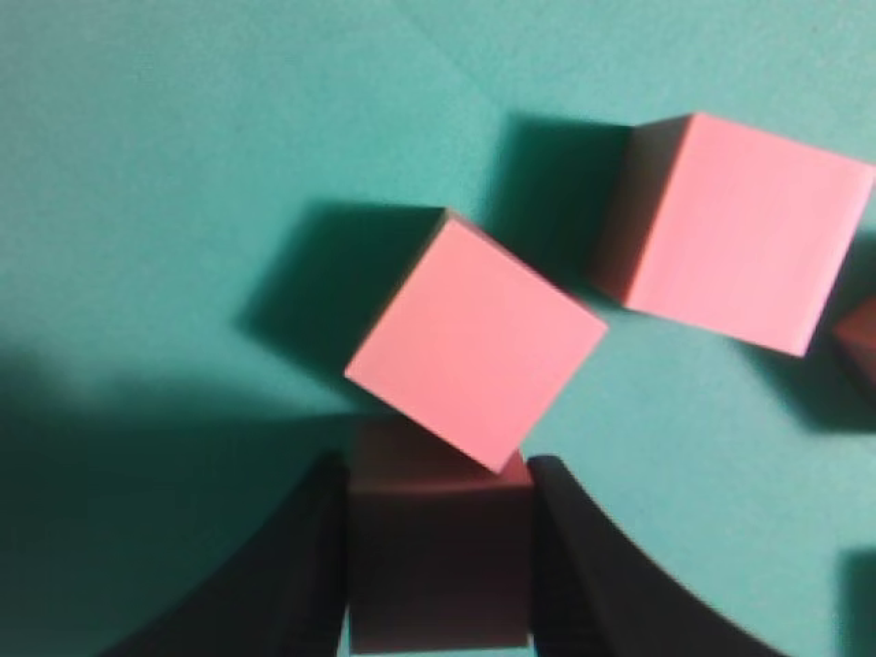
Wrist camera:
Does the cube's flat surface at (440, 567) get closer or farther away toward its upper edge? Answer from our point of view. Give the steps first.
Normal (right, down, forward): [0.06, 0.15, -0.99]
Result: closer
